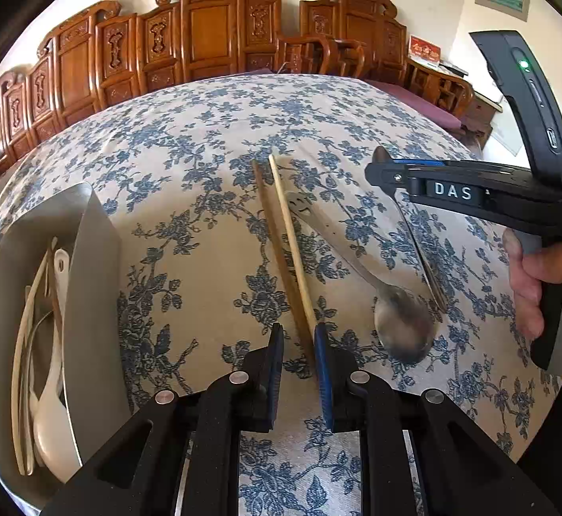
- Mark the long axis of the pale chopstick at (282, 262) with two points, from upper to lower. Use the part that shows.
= (252, 159) and (314, 364)
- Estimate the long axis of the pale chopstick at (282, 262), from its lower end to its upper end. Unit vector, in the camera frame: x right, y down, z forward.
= (-0.24, -0.79, 0.56)
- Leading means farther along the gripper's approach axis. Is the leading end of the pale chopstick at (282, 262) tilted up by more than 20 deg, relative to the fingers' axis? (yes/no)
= yes
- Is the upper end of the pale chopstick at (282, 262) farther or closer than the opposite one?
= farther
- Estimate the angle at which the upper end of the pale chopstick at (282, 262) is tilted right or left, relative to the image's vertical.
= left by 17 deg
